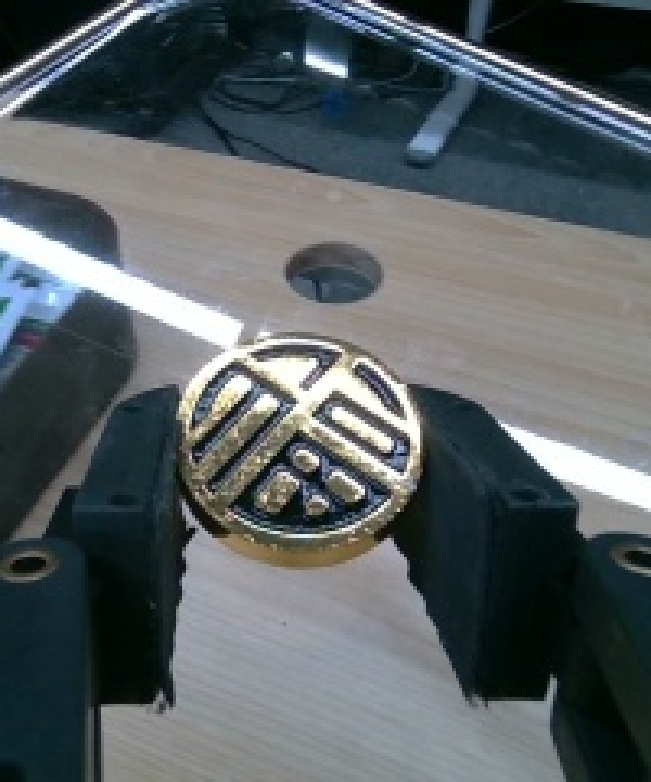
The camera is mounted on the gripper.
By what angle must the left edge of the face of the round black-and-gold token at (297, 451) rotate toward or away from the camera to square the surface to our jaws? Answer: Turn it 6° toward the camera
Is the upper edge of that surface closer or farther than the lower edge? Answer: Farther
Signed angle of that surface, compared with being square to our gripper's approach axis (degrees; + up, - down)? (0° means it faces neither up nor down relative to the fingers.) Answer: 43
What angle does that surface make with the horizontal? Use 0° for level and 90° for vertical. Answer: 17°
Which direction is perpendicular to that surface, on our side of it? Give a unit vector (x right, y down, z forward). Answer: (0.02, -0.41, -0.91)
